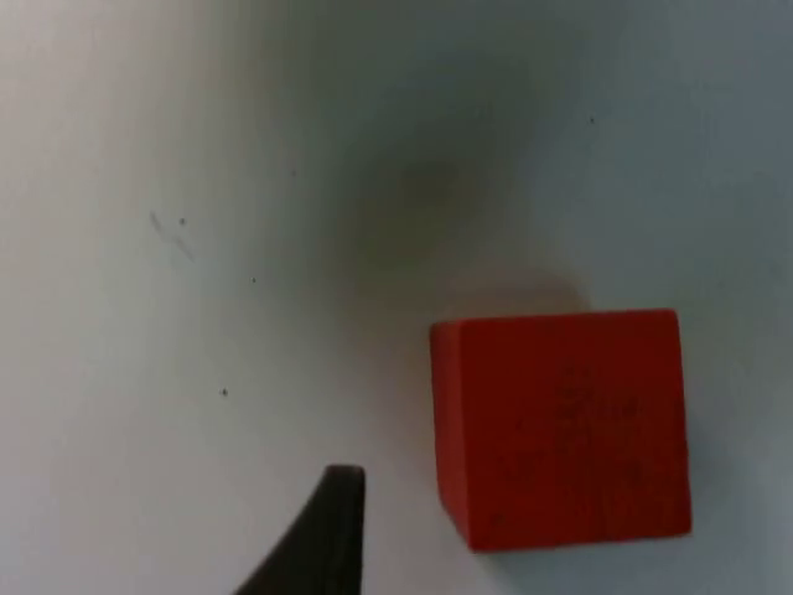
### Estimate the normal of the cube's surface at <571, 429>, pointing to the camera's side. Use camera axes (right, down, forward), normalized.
[0.06, -0.10, -0.99]

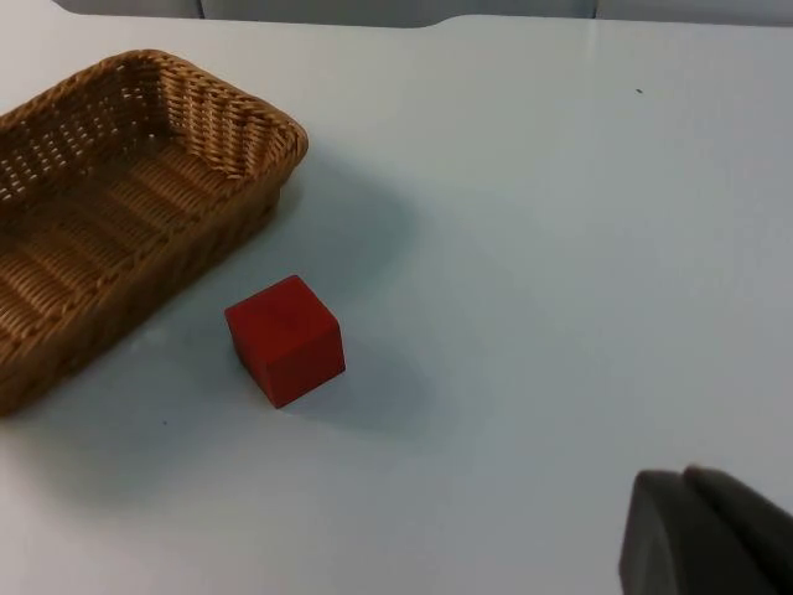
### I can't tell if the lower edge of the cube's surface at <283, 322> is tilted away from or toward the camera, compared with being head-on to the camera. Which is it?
toward

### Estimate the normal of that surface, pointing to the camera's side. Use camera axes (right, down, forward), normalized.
[-0.02, -0.65, -0.76]

